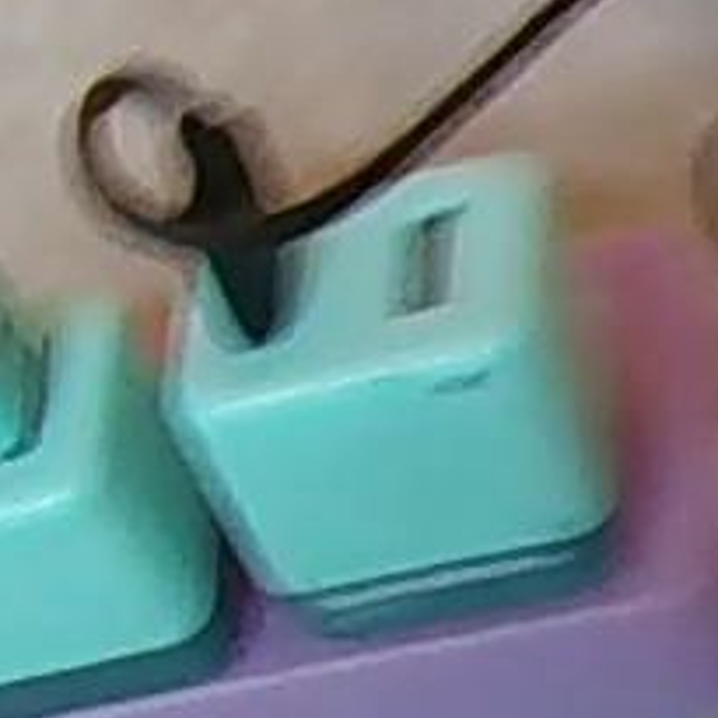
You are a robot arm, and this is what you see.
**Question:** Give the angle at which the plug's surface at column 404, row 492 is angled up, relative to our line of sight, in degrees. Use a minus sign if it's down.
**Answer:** -55

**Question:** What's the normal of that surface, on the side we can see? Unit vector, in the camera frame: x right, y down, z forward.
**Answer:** x=-0.02, y=0.79, z=-0.61

